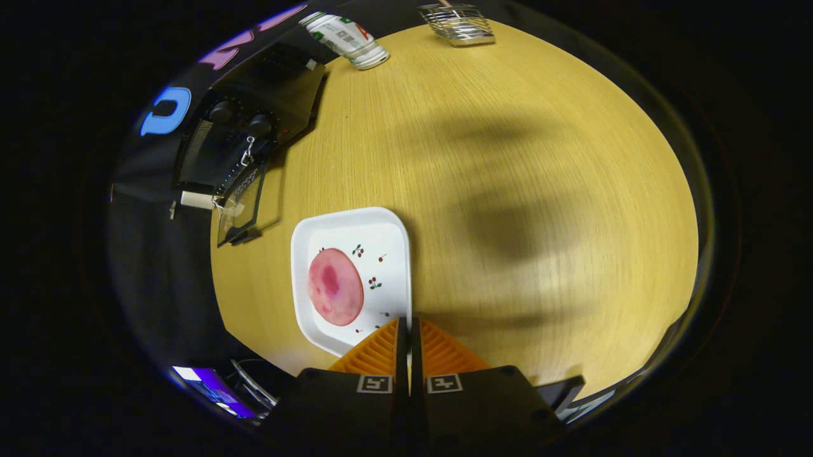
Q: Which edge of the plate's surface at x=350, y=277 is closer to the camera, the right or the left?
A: Right
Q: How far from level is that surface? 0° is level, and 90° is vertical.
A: 4°
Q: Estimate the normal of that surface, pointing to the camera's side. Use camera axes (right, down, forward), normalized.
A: (-0.39, -0.14, -0.91)
